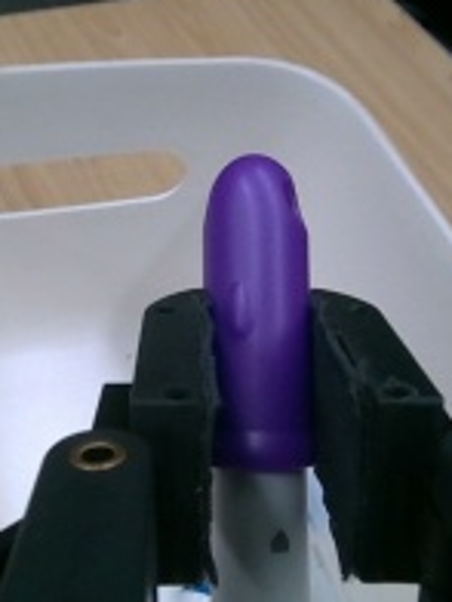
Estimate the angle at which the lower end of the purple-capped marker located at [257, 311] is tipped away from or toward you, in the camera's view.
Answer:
Toward by 23°
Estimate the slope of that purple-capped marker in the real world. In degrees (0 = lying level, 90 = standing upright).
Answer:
12°
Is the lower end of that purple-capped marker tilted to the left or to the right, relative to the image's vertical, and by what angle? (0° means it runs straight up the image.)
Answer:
Right by 4°
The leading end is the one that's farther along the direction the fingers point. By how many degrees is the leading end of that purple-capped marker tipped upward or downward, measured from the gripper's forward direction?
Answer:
Up by 49°
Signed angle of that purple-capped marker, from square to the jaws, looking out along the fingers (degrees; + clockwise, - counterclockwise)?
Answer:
-3
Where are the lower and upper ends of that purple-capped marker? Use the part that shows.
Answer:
[269, 469] and [246, 155]
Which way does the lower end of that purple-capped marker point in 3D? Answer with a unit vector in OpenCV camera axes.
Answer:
(0.05, 0.92, -0.39)
